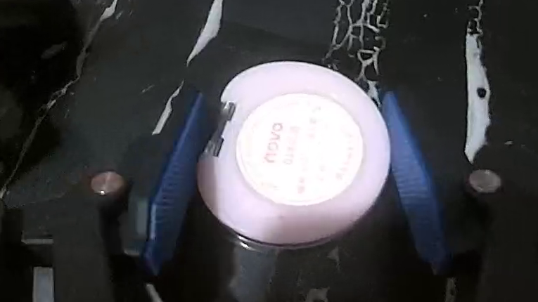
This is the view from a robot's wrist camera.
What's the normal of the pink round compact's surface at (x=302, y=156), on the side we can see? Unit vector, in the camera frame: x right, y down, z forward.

x=-0.05, y=-0.39, z=-0.92

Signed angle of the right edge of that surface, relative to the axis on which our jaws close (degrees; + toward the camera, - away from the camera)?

0

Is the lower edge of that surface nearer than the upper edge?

Yes

